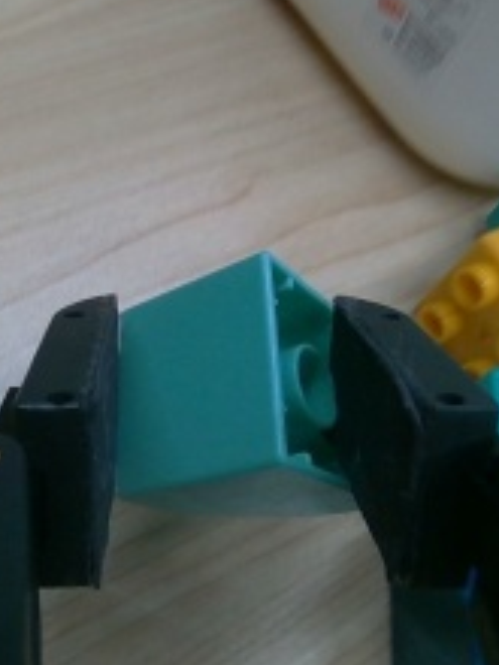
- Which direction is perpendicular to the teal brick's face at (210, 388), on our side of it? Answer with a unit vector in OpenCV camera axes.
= [-0.49, -0.39, -0.78]
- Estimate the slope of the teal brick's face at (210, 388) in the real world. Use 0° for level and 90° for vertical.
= 45°.
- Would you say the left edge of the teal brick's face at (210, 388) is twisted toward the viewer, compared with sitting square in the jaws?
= No.
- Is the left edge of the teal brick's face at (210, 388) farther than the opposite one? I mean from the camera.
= Yes.
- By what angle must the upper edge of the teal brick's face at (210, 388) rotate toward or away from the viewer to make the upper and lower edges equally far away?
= Turn it toward the viewer by 23°.
